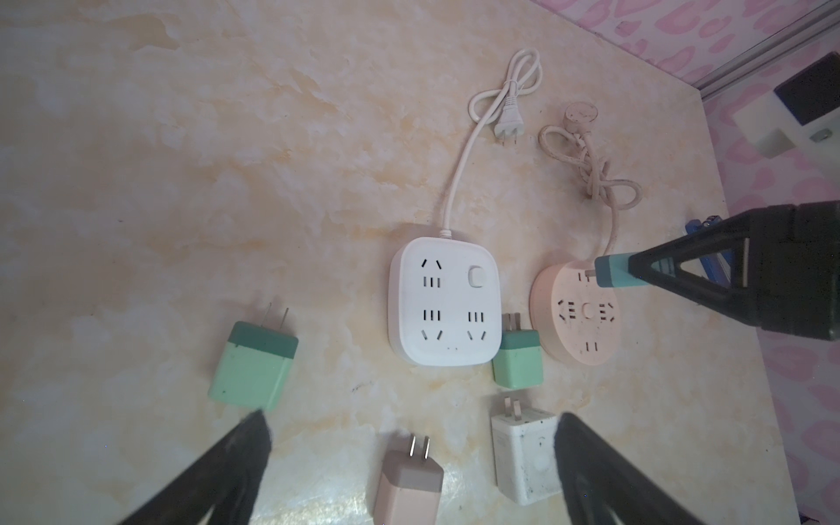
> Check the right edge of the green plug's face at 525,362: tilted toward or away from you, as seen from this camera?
away from me
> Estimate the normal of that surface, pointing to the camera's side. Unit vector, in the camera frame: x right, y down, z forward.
[0.41, -0.14, -0.90]
